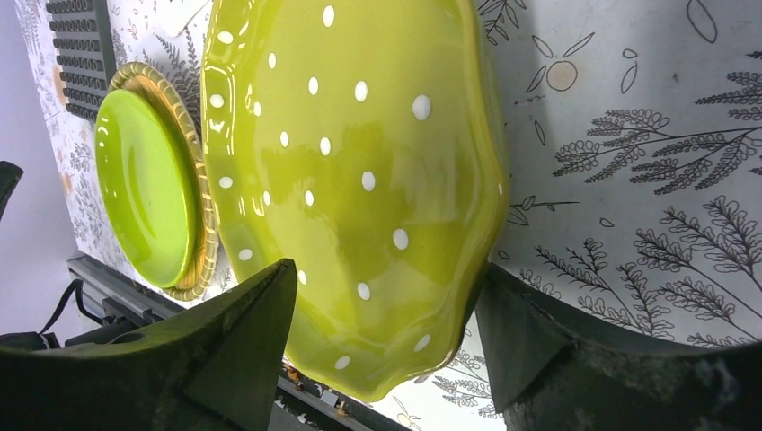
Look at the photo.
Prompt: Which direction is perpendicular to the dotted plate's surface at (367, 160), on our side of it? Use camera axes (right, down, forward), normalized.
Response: [-0.65, 0.14, -0.75]

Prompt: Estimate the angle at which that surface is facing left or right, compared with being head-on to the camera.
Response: left by 43 degrees

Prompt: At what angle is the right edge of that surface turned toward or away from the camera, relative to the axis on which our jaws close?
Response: toward the camera by 40 degrees

